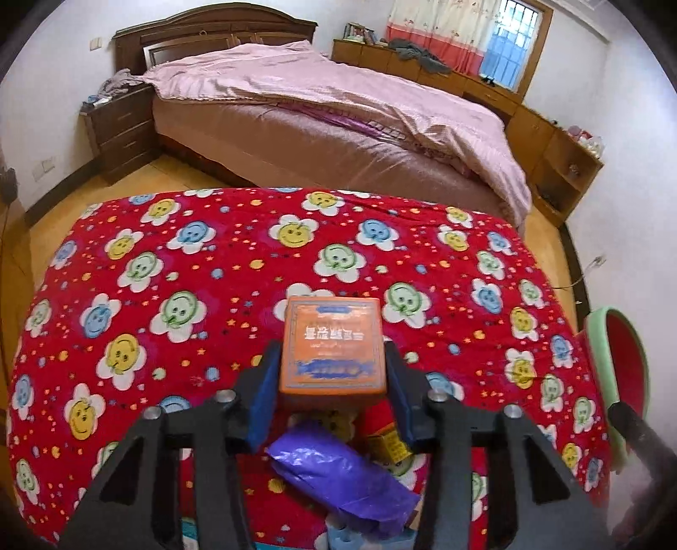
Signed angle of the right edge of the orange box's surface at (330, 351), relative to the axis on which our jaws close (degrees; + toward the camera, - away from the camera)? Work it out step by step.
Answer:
Normal (right, down, forward): x=0.05, y=-0.64, z=-0.77
Line between the fingertips: x=1.00, y=0.01, z=0.02
Result: -1
